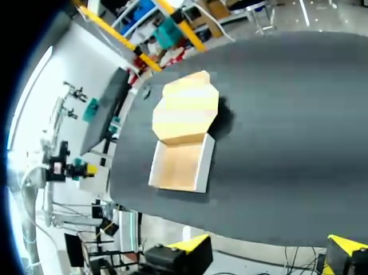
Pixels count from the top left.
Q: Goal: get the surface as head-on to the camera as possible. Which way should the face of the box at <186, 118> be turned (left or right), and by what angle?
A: Turn it right by 43 degrees
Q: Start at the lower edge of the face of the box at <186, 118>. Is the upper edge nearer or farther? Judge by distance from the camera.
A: Farther
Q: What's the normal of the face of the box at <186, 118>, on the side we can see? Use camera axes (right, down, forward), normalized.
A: [-0.68, -0.08, -0.73]
